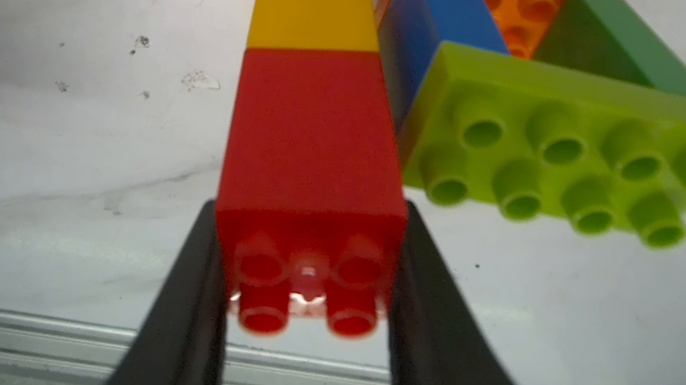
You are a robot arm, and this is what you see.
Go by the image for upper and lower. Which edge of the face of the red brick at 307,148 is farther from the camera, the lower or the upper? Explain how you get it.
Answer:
Normal (right, down, forward): x=0.06, y=-0.60, z=-0.80
Result: Upper
